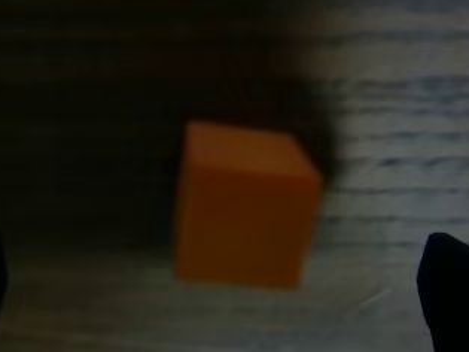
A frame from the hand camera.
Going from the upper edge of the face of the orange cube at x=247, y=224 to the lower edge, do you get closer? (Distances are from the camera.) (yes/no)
no
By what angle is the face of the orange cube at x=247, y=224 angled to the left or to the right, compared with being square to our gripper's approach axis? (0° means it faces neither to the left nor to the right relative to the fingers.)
5° right
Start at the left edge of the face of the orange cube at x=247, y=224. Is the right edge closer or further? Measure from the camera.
further
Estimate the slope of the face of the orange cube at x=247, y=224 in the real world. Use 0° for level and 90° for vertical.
2°
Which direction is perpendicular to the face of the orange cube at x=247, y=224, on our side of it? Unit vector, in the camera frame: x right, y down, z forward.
(0.12, 0.42, -0.90)
